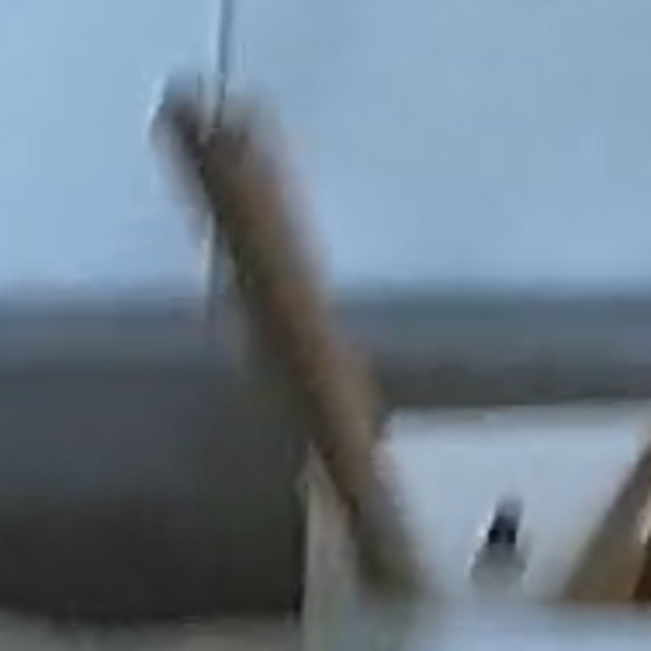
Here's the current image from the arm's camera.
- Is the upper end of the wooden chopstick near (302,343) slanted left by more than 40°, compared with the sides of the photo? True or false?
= False.
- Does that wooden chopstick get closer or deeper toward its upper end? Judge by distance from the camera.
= Closer.
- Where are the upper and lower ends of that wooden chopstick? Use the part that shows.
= (198,81) and (409,603)
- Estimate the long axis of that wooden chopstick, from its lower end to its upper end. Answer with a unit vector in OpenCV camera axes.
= (-0.28, -0.70, -0.65)
